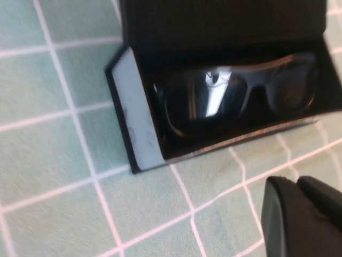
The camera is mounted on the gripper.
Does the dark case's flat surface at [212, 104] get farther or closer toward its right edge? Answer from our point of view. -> farther
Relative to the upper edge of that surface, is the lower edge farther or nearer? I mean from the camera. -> nearer
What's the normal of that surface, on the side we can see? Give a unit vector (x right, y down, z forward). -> x=0.45, y=-0.09, z=-0.89
